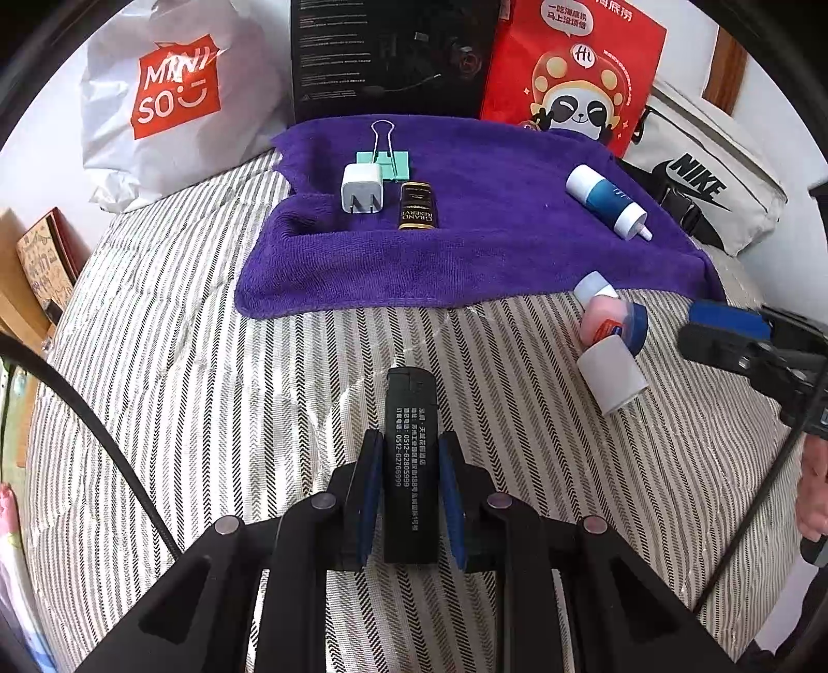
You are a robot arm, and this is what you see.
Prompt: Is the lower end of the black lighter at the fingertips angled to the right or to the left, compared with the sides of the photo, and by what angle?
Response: left by 1 degree

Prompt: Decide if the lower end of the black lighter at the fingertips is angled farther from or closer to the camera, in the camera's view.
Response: closer

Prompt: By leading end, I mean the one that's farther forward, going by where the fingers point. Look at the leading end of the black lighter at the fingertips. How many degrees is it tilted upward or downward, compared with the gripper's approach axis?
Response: up by 47 degrees

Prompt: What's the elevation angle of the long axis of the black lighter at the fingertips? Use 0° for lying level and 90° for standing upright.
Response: 3 degrees

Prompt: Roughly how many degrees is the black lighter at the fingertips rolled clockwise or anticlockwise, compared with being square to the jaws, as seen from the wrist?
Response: clockwise by 1 degree

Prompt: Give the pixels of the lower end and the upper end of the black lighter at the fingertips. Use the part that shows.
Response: (410, 565) and (412, 366)

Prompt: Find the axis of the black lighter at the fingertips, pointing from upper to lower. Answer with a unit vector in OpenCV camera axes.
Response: x=0.00, y=0.85, z=-0.52

